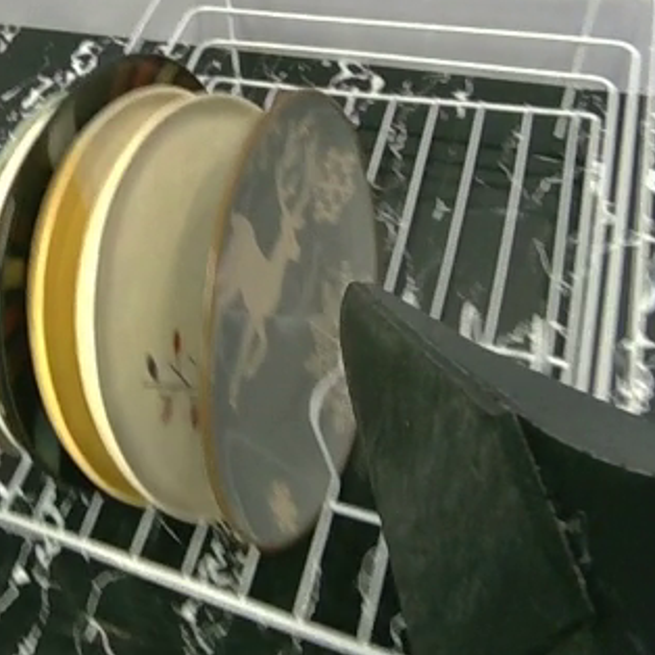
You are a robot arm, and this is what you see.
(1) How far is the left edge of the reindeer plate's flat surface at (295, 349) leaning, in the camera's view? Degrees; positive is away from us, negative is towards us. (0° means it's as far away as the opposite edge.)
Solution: -61
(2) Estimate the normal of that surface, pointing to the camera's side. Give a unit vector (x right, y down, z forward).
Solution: x=0.89, y=0.06, z=-0.45
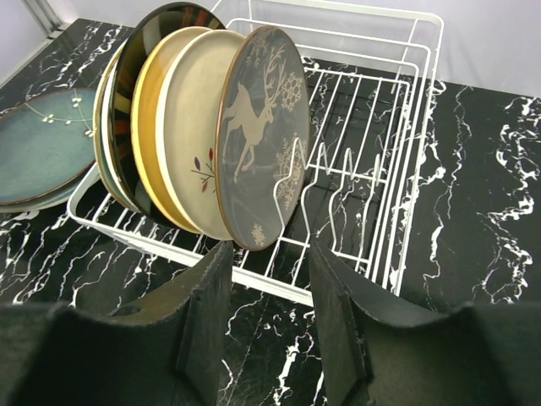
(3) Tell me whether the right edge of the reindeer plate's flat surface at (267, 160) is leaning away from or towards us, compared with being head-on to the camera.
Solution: Away
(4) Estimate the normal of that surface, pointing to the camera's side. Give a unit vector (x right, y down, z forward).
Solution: x=0.85, y=0.10, z=-0.51
